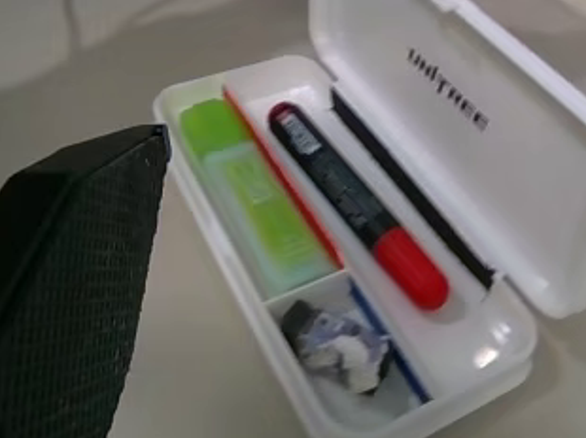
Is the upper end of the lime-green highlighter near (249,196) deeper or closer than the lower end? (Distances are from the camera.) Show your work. Ends: upper (197,102); lower (302,291)
Axis, lower to upper (right, down, forward): [-0.41, -0.68, 0.60]
Result: deeper
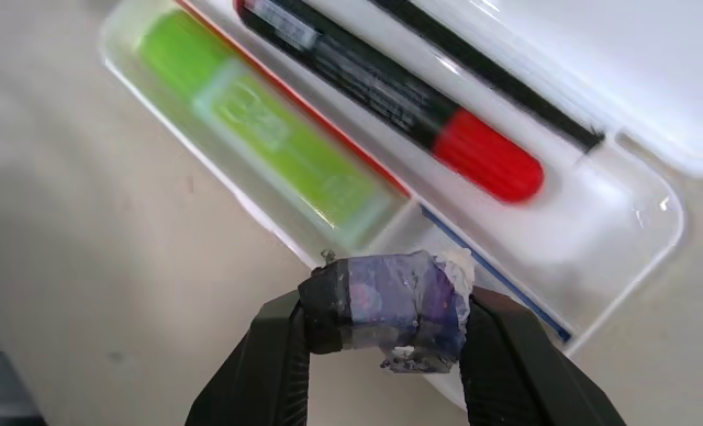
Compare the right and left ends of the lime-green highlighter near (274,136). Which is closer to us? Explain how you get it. Ends: left (153,24); right (376,230)
Axis, right to left (right, down, forward): [-0.70, -0.65, 0.29]
Result: right
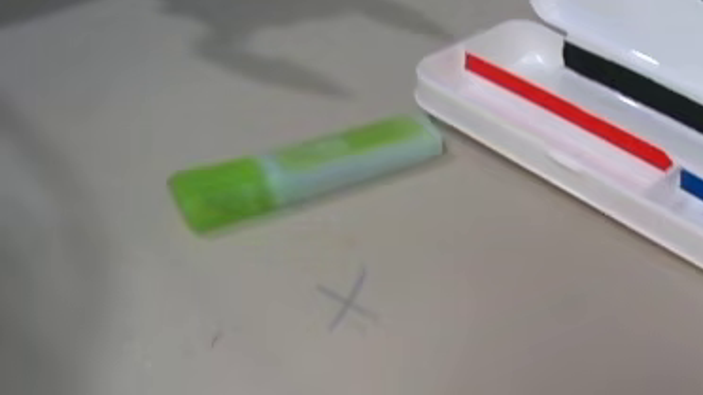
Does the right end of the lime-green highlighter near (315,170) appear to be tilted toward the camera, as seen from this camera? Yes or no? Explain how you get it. Ends: right (439,132); left (180,212)
Axis, left to right (right, down, forward): [0.90, -0.33, 0.30]
Result: no
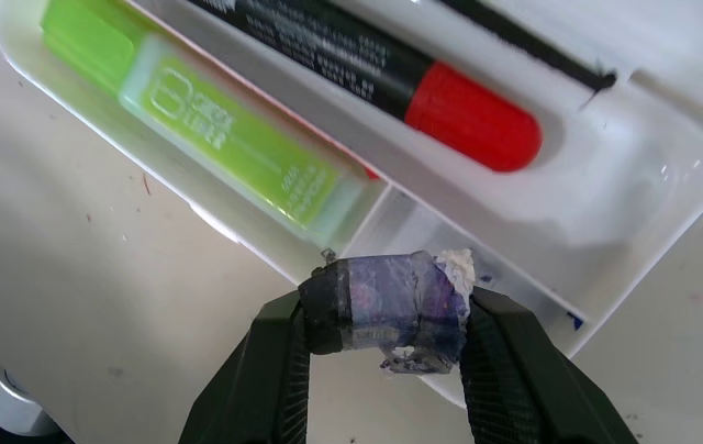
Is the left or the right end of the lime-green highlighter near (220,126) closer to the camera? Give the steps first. Ends: right (347,220); left (51,0)
Axis, left to right (right, down, forward): [0.79, 0.59, -0.16]
Result: right
